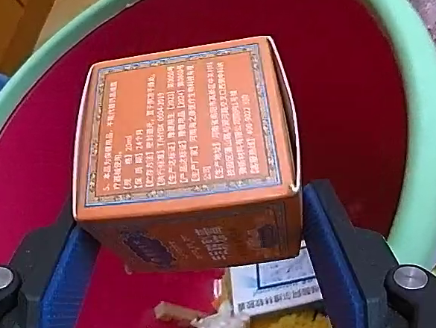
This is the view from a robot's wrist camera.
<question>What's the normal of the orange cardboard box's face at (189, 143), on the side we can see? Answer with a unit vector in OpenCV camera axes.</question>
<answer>(-0.14, -0.44, -0.89)</answer>
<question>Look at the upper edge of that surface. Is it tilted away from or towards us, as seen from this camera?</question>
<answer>away</answer>
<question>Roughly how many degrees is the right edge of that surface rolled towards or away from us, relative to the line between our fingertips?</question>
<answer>towards by 9 degrees</answer>
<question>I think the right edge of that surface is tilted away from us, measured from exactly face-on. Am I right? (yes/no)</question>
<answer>no</answer>
